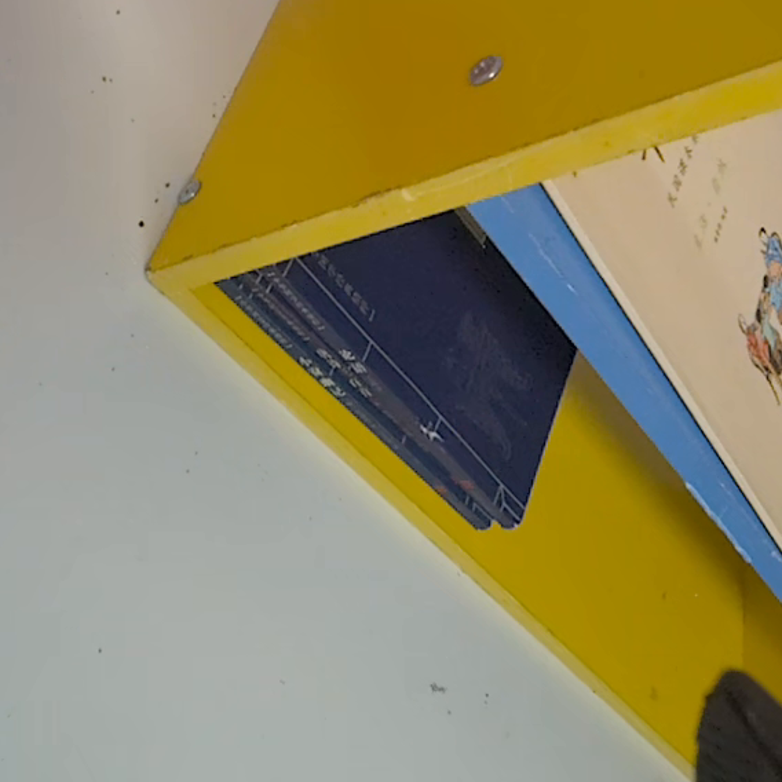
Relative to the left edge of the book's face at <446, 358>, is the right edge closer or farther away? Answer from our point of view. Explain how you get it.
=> Normal (right, down, forward): x=0.75, y=-0.04, z=-0.66
Result: Farther away.
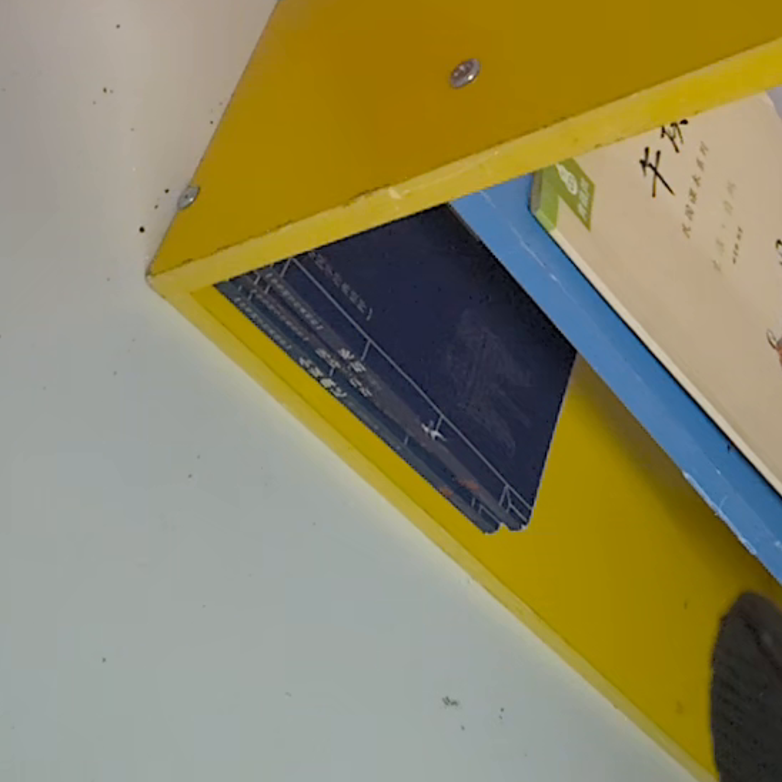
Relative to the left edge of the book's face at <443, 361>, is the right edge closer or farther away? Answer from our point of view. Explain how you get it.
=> Normal (right, down, forward): x=0.73, y=-0.09, z=-0.67
Result: Farther away.
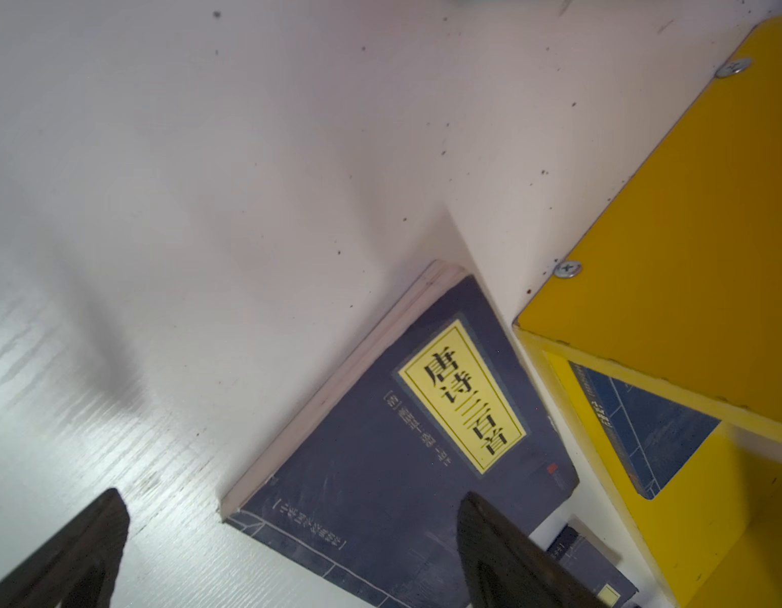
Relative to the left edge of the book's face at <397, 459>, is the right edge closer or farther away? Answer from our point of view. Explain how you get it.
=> Normal (right, down, forward): x=0.55, y=0.28, z=-0.78
Result: Farther away.
